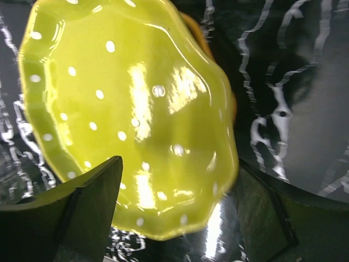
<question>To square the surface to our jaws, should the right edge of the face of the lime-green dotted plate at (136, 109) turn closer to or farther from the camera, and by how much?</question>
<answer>turn it farther from the camera by 27°</answer>
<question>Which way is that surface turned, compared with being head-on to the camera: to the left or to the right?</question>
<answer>left</answer>
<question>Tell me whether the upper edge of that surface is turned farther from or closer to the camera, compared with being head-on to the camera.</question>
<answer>closer</answer>
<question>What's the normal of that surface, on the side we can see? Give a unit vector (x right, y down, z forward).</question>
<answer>[-0.46, 0.33, -0.82]</answer>
